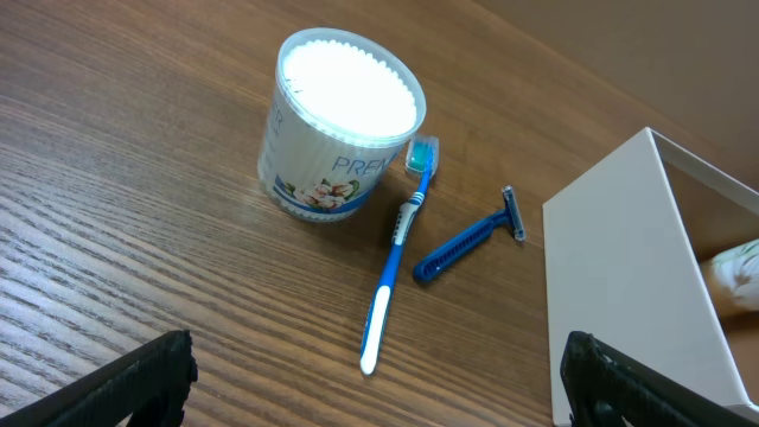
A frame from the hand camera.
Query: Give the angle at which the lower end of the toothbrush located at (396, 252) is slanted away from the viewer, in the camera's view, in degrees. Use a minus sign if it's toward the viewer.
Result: -38
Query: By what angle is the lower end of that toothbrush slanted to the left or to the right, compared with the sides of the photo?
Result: 17° to the left.
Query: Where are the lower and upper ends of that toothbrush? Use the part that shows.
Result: (359, 372) and (432, 136)
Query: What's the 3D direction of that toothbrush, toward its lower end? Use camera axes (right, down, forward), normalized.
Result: x=-0.27, y=0.73, z=-0.62
